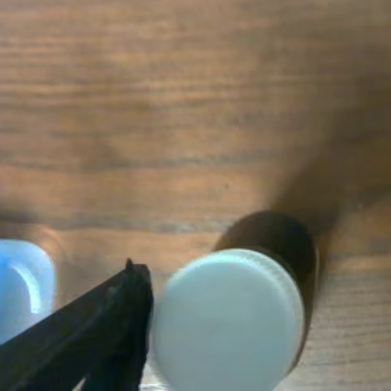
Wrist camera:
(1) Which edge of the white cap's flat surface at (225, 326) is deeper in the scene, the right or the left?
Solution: left
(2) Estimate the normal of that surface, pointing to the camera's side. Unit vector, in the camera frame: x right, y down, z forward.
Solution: [-0.30, -0.11, -0.95]
